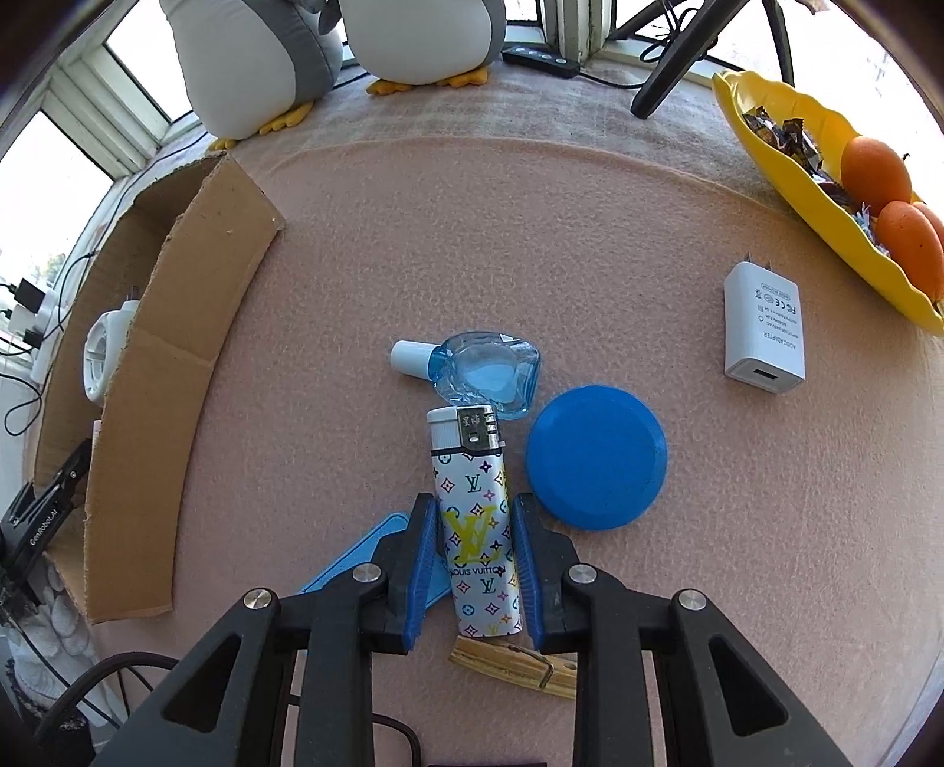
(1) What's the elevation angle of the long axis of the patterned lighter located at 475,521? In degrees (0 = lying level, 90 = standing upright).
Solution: 10°
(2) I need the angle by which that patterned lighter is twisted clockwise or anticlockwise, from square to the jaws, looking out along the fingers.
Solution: 7° anticlockwise
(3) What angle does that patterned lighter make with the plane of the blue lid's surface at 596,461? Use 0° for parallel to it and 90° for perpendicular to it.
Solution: 9°
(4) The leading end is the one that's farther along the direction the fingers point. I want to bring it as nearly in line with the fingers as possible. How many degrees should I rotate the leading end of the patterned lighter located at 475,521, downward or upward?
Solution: Turn it 71° downward
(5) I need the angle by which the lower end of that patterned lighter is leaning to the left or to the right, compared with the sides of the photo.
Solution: 7° to the right
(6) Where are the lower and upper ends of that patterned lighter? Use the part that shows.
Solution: 490,637 and 462,405
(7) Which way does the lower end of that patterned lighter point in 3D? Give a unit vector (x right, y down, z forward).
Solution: x=0.11, y=0.98, z=-0.14
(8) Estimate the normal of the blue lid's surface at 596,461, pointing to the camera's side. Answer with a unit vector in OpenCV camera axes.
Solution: x=-0.14, y=-0.29, z=-0.95
